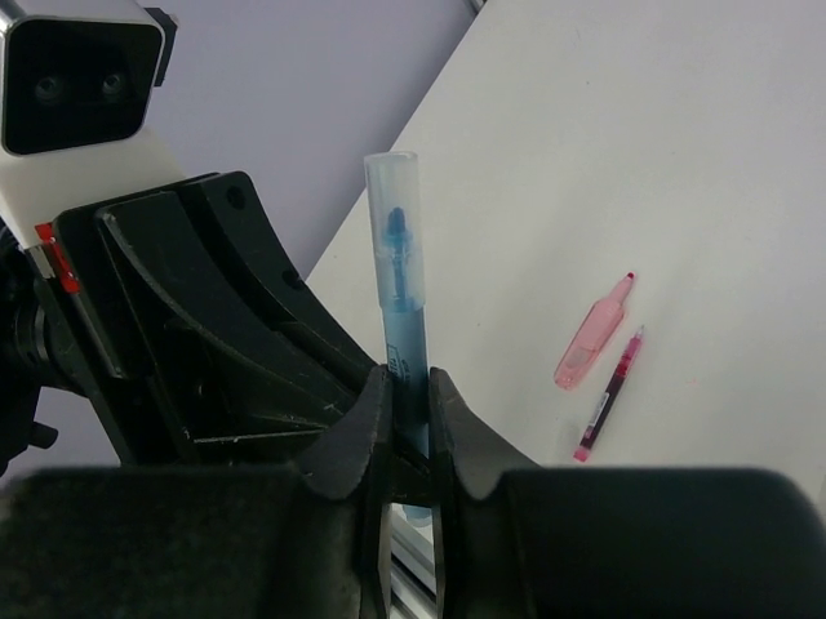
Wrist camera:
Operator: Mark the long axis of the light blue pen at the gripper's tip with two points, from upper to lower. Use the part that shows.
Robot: (390, 152) and (415, 456)
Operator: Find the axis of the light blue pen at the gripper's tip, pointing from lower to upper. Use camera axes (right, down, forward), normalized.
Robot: [-0.07, -0.93, -0.36]
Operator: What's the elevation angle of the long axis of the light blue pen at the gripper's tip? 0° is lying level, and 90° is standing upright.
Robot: 45°
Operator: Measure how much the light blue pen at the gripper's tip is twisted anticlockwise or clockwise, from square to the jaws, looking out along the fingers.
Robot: 4° anticlockwise
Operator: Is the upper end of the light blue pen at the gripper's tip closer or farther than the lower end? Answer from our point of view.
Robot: Closer
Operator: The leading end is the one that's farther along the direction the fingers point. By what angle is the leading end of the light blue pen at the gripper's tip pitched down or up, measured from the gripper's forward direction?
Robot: 62° up
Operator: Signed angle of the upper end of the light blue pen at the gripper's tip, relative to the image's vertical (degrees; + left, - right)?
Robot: 5
